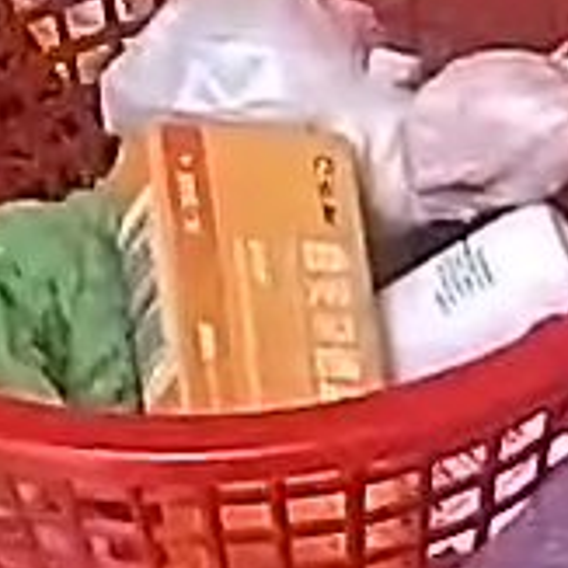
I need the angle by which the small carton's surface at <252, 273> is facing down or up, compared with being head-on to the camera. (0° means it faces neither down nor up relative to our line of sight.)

30 degrees up.

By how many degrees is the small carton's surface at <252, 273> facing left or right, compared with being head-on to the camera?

26 degrees right.

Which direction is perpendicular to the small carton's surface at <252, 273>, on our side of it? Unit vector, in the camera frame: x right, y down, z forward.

(0.40, -0.46, -0.80)

